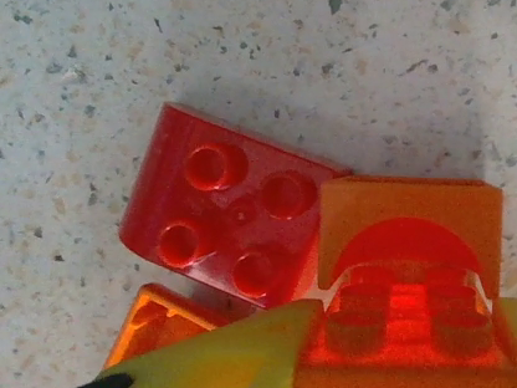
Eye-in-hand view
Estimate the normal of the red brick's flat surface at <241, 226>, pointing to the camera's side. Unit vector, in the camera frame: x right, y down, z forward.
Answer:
[-0.35, 0.04, -0.94]
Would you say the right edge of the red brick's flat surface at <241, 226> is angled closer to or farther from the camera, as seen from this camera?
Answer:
closer to the camera
